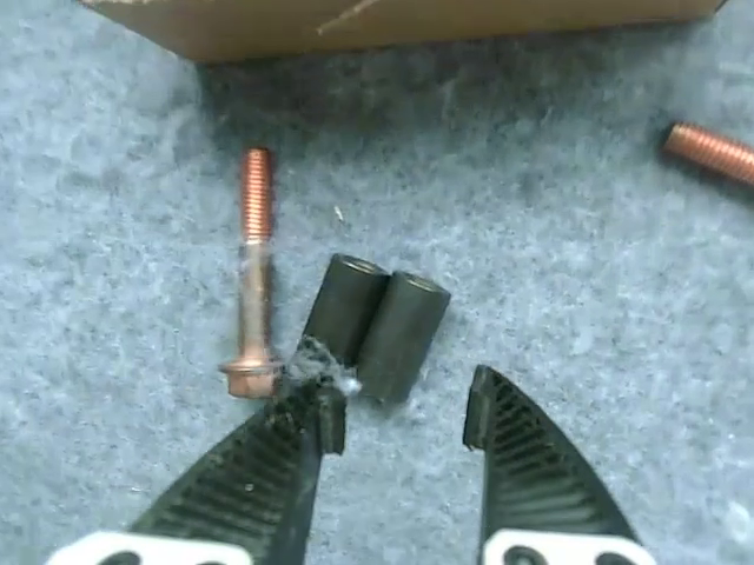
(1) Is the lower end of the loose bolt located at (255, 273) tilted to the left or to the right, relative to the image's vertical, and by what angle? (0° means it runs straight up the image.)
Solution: to the left by 1°
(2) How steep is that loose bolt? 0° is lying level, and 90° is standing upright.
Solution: 5°
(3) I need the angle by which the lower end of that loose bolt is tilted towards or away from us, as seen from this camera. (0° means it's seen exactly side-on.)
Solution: towards us by 3°
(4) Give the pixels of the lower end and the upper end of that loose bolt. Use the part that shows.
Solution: (254, 398) and (257, 148)
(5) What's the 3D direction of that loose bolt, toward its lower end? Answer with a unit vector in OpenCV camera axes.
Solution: (0.00, 1.00, -0.04)
